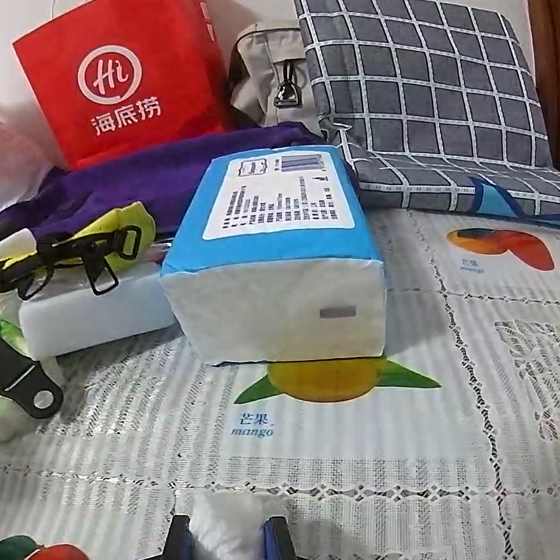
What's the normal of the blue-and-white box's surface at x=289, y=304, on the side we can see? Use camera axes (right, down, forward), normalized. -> [-0.02, 0.57, -0.82]
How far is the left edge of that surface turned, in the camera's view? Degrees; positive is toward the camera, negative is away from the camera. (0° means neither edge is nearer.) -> -1
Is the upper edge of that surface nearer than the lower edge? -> yes
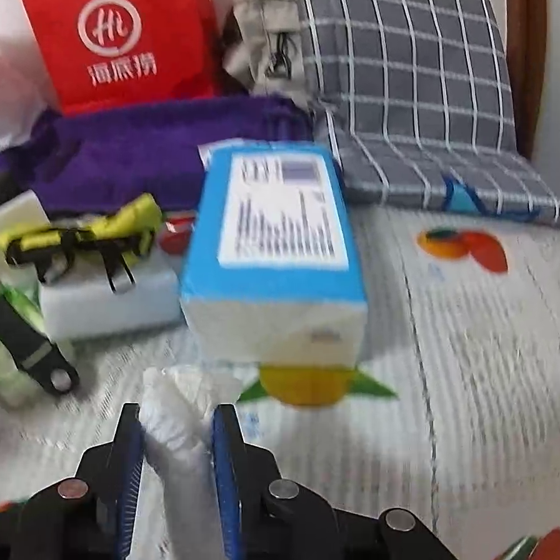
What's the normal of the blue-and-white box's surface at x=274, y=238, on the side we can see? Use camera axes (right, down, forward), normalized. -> [0.01, -0.70, -0.72]
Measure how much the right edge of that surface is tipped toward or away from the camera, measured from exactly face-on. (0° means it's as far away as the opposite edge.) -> toward by 1°
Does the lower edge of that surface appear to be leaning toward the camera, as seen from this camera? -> yes
